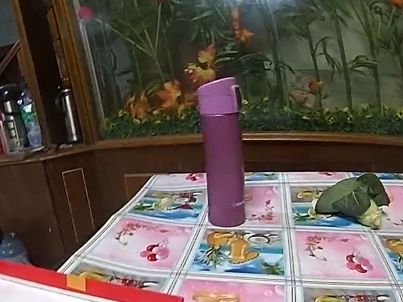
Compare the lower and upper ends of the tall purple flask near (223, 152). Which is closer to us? Upper.
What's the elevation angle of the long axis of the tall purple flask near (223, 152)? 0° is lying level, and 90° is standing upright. 87°.
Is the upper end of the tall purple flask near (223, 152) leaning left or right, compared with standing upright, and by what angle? Left by 3°.
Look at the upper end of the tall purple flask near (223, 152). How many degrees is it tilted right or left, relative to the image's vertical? Left by 5°.
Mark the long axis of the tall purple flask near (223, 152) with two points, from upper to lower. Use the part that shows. (213, 78) and (226, 226)
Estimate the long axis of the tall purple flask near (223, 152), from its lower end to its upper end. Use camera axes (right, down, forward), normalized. x=-0.09, y=-0.97, z=-0.22
